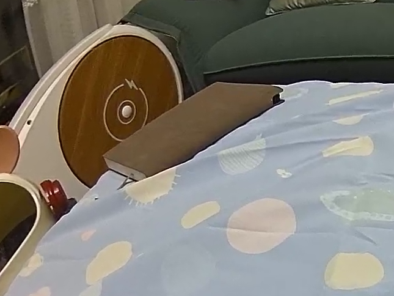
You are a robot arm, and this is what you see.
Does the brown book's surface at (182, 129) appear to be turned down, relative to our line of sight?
No.
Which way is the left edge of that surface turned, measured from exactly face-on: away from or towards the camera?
Away.
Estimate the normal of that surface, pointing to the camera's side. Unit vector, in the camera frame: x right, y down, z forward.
[-0.31, -0.85, -0.42]
